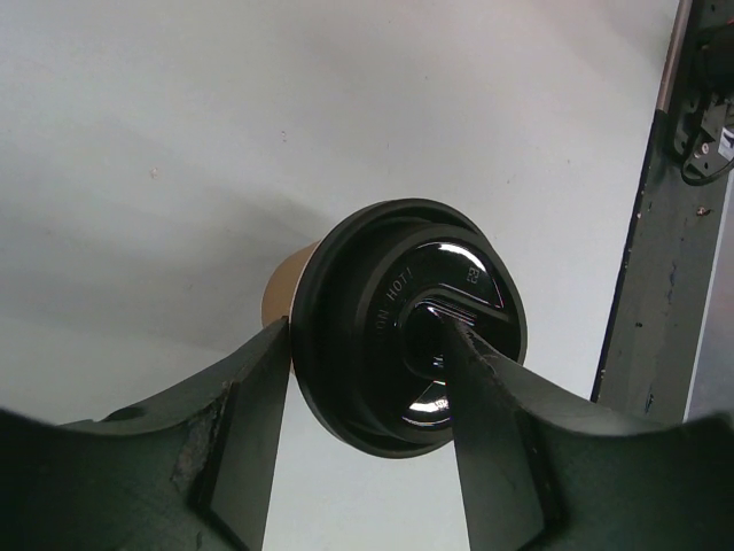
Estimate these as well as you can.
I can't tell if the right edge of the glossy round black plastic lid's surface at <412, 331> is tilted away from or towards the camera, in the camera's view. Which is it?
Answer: Away from the camera.
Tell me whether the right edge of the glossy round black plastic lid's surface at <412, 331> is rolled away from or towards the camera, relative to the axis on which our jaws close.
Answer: Away from the camera.
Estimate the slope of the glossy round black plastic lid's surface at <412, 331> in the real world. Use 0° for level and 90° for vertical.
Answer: 6°.
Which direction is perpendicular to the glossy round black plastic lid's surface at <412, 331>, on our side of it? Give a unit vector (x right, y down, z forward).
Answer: (0.56, -0.02, -0.83)
